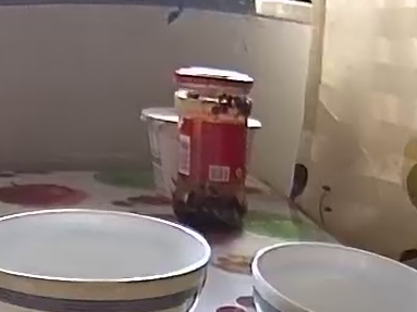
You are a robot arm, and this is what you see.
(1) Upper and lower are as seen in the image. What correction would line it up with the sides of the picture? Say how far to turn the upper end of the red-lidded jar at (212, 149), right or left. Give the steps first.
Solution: Ends: upper (214, 67); lower (207, 232)
Result: turn it 2 degrees left
